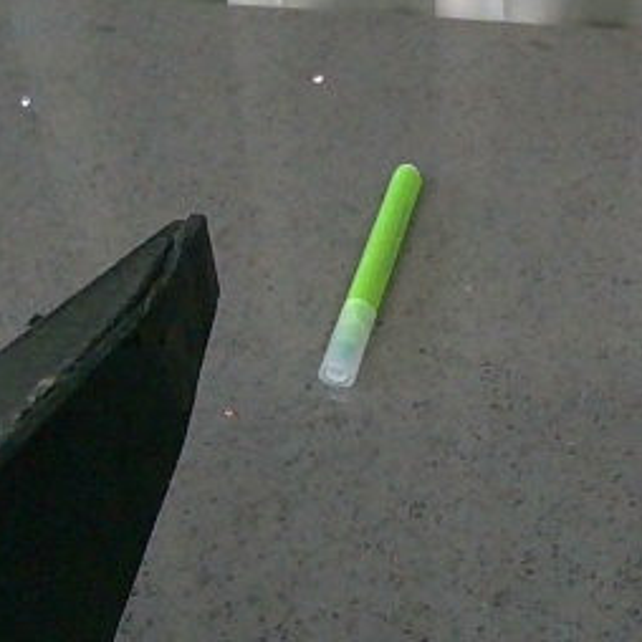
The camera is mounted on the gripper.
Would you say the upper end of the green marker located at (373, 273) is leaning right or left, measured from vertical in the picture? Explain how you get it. Ends: upper (411, 165); lower (332, 386)
Result: right
